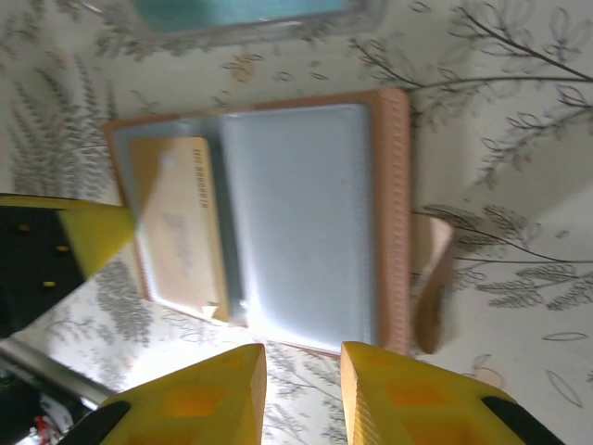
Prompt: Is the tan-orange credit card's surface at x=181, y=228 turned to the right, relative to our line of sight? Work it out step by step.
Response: Normal (right, down, forward): x=-0.57, y=0.27, z=-0.78
Result: Nope.

